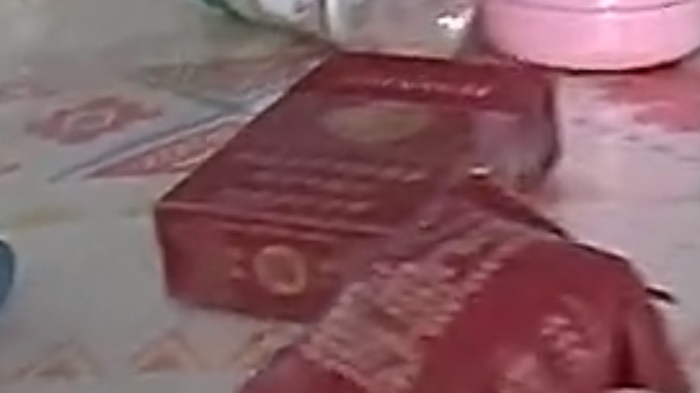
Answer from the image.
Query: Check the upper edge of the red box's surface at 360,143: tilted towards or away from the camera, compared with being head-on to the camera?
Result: away
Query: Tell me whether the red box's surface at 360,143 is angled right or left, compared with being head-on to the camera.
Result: left
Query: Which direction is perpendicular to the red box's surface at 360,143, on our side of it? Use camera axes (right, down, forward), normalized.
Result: x=-0.09, y=-0.90, z=-0.44
